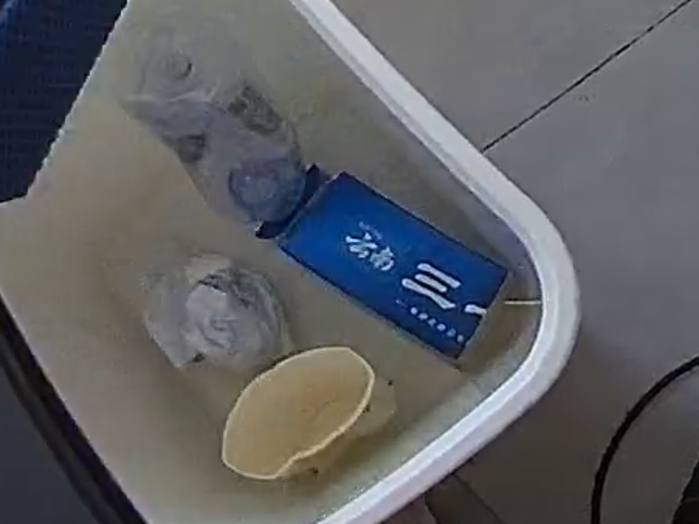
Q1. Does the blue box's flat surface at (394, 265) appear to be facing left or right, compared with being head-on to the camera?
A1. left

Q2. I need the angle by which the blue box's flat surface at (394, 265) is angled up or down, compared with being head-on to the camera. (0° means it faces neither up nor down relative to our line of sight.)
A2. up by 2°

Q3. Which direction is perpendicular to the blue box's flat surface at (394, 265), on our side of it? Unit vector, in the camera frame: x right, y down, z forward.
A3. x=-0.24, y=-0.03, z=-0.97

